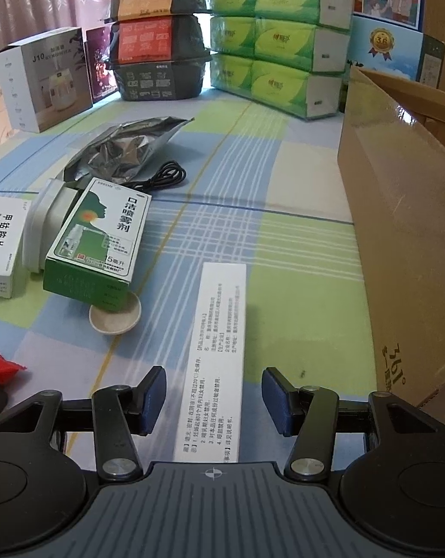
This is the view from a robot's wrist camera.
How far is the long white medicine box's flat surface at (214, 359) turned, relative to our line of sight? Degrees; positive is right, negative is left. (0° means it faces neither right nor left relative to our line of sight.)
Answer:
-1
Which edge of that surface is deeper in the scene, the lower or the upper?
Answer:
upper
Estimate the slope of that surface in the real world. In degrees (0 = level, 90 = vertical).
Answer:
1 deg
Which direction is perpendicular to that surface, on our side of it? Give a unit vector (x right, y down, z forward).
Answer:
(0.00, -0.69, -0.72)
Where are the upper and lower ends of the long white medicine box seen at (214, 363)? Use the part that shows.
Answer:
(221, 262) and (207, 464)
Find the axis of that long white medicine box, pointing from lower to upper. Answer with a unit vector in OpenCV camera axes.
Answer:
(0.04, -0.72, 0.69)
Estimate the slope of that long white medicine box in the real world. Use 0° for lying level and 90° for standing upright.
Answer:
1 deg
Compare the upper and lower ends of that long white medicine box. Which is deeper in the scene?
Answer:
upper
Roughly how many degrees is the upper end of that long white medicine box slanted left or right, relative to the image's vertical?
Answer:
4 deg right
